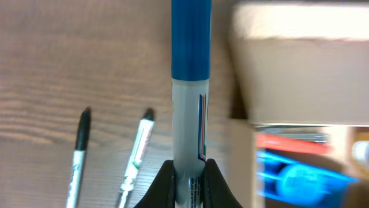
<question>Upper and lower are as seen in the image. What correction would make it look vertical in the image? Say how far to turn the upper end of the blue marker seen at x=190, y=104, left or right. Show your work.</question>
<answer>Ends: upper x=193, y=0; lower x=187, y=207
Result: Turn it left by 2°</answer>
